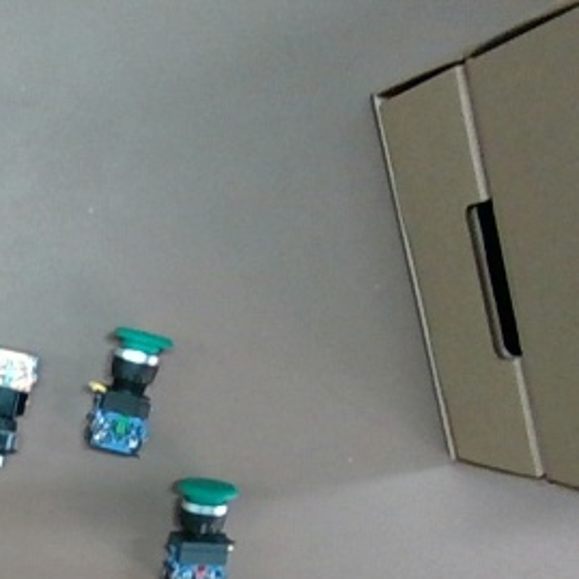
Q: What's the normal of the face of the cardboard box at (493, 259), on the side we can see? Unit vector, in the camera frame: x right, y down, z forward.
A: [-0.88, 0.29, -0.38]
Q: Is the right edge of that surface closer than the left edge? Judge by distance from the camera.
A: Yes.
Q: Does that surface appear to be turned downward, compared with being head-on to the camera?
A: Yes.
